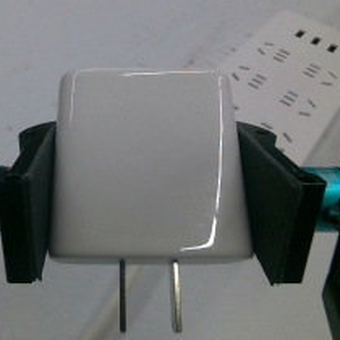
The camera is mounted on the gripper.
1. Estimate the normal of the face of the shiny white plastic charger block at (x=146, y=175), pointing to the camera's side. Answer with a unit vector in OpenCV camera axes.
[0.13, -0.27, -0.95]
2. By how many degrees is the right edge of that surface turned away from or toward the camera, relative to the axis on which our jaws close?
toward the camera by 2°
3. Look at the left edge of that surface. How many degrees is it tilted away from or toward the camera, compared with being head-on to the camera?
toward the camera by 4°
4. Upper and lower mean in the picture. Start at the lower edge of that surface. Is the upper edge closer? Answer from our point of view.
nope
